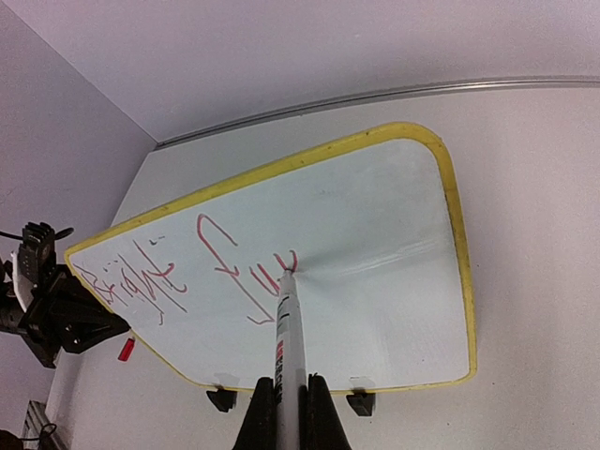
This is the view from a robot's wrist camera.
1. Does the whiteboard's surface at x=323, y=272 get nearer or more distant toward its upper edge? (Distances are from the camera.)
Nearer.
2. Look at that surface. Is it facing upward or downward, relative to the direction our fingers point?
Down.
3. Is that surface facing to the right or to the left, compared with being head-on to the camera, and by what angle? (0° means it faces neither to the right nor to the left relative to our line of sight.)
Left by 13 deg.
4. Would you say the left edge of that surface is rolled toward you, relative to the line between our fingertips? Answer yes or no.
No.
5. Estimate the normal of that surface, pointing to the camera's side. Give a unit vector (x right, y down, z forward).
(-0.21, 0.61, -0.77)
